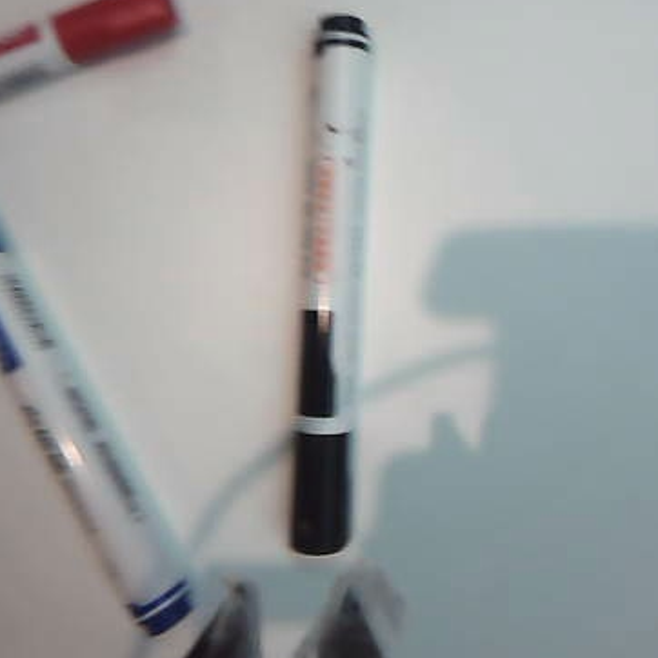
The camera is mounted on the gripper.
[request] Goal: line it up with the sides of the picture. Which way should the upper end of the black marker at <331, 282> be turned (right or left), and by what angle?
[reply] turn it left by 2 deg
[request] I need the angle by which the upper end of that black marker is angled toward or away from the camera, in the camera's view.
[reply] away from the camera by 4 deg
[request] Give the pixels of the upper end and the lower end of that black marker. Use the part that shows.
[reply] <342, 15> and <319, 553>
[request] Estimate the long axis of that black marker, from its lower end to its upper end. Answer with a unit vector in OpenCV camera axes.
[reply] x=0.04, y=-1.00, z=0.00
